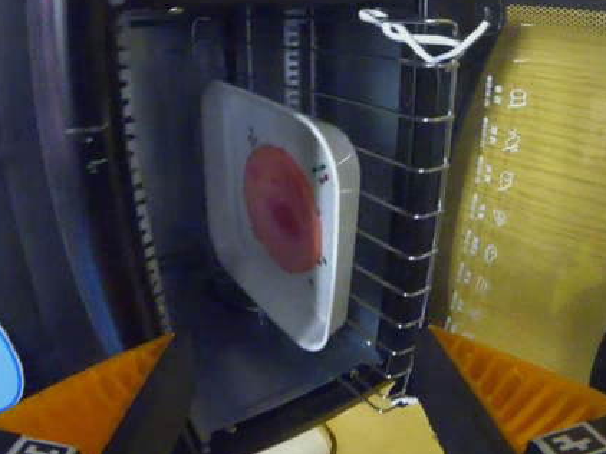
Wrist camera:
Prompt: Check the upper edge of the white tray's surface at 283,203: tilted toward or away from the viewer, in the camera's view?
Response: Toward the viewer

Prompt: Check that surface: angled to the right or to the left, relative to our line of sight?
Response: To the left

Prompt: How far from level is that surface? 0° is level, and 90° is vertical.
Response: 6 degrees

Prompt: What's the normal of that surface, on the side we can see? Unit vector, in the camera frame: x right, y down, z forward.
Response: x=-0.83, y=0.24, z=-0.51

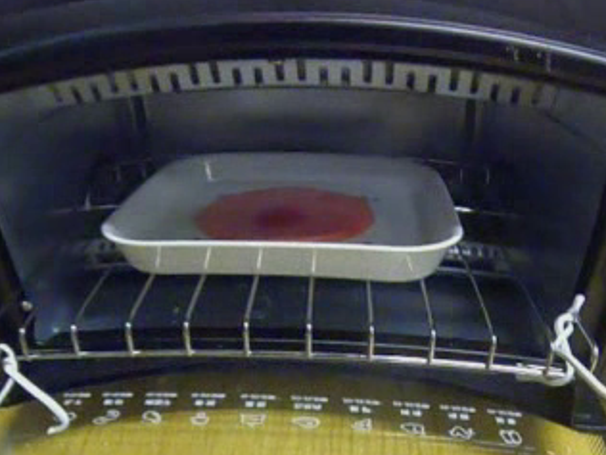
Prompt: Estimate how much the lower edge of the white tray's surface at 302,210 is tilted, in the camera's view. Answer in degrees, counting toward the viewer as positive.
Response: 66

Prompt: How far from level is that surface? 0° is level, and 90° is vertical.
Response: 3 degrees

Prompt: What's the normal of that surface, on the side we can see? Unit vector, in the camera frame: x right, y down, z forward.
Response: x=0.02, y=-0.90, z=-0.44

